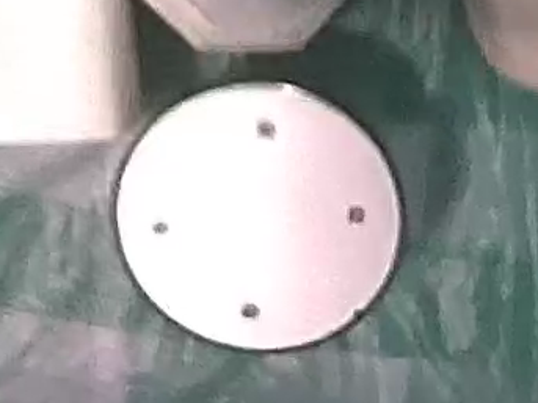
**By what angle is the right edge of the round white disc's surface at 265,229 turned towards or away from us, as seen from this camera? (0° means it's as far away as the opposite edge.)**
towards us by 2°

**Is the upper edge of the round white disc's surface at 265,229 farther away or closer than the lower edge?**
closer

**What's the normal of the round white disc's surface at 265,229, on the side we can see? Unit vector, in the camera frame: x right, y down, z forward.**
(-0.03, 0.25, -0.97)

